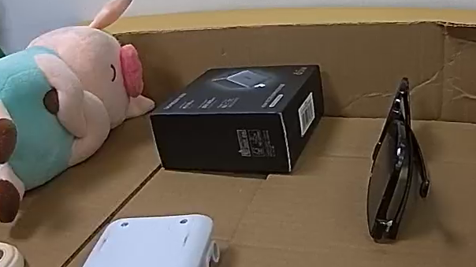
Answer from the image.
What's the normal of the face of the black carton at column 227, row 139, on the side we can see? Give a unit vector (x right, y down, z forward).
(-0.37, 0.39, -0.84)
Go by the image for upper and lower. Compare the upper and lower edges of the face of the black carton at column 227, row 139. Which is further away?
Lower.
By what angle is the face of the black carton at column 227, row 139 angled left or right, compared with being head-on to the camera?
Left by 25 deg.
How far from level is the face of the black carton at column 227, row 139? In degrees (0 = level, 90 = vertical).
87 deg.
